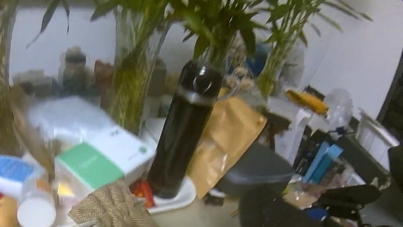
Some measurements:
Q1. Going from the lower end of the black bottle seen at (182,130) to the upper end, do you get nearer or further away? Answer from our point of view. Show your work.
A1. Ends: upper (203,63); lower (160,197)
Axis, lower to upper (right, down, forward): (0.31, -0.89, -0.33)
Result: Nearer

